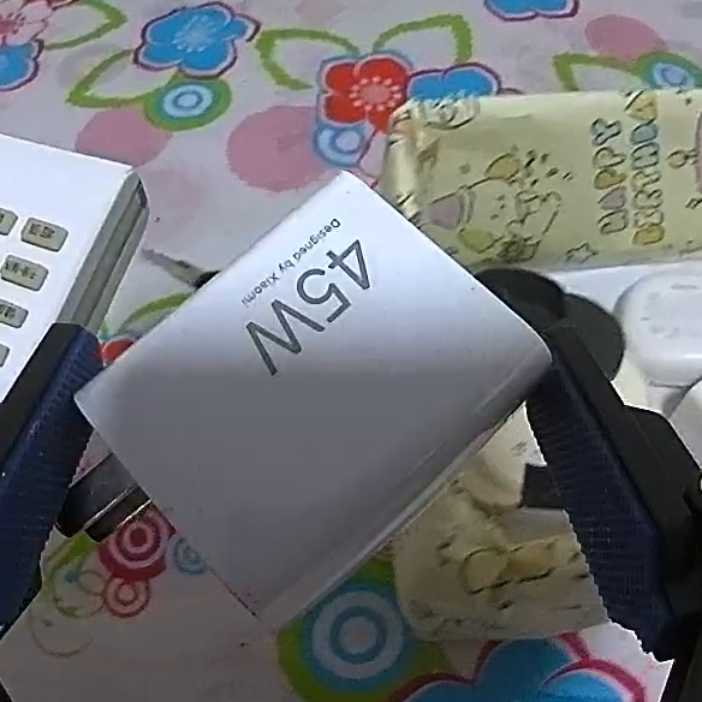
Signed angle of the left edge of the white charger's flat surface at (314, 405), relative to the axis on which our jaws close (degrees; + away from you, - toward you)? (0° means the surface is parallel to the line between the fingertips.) 5
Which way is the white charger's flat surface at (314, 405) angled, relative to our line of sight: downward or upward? Up.
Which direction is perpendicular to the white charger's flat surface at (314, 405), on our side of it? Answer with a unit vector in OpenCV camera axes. x=-0.04, y=-0.27, z=-0.96
